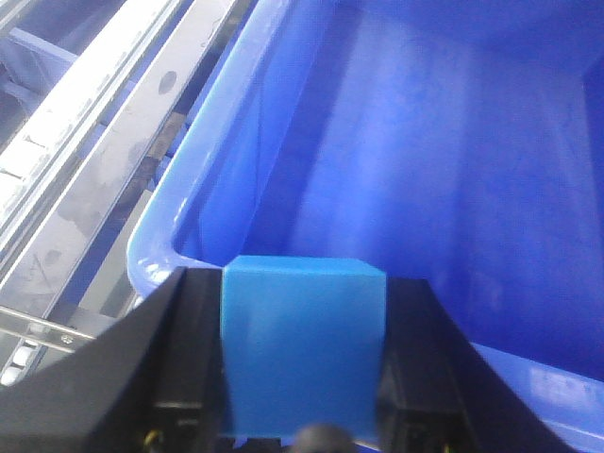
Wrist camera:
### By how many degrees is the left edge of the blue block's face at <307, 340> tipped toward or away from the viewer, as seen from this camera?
toward by 5°

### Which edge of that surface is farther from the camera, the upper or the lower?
lower

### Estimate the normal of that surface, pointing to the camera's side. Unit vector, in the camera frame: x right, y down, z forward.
(0.08, 0.09, -0.99)

